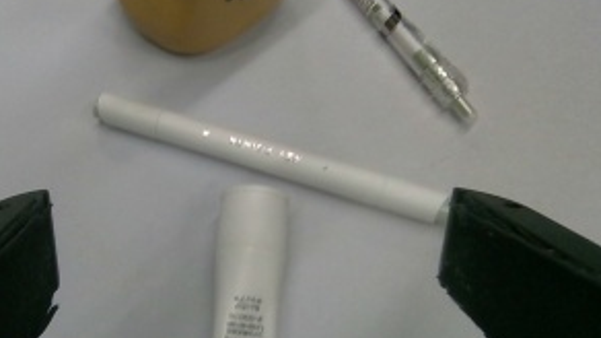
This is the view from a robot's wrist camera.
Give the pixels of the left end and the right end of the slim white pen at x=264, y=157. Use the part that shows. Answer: x=95, y=105 and x=449, y=214
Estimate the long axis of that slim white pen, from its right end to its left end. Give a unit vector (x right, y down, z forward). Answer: (-0.95, -0.30, -0.07)
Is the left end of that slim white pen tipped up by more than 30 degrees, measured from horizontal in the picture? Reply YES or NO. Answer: NO
